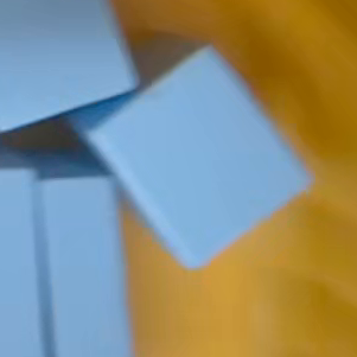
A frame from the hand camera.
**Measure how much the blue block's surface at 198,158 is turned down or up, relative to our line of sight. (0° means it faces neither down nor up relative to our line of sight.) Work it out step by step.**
Normal (right, down, forward): [0.30, 0.21, -0.93]
Result: down by 12°

